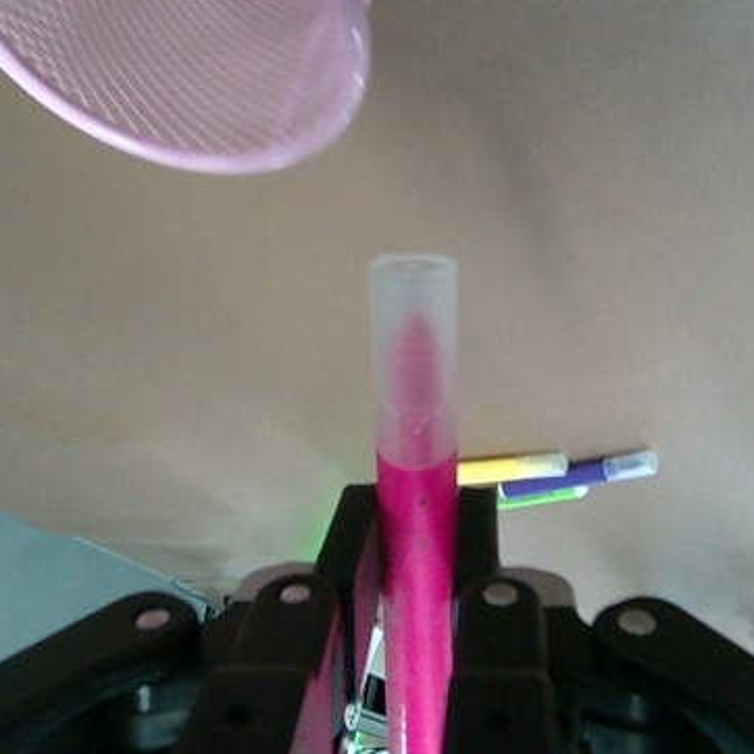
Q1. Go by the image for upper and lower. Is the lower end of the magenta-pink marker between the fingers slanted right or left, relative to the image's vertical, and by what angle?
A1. 0 degrees

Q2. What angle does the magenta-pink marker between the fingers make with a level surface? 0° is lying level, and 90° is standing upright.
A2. 42 degrees

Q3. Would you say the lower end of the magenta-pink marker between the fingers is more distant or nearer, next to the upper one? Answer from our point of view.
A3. more distant

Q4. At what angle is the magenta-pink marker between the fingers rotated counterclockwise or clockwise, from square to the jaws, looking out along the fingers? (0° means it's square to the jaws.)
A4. 2 degrees clockwise

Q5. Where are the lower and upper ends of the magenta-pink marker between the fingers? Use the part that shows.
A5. (419,753) and (417,254)

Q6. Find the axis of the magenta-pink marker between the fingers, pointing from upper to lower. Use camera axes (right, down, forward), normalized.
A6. x=0.02, y=0.94, z=0.34

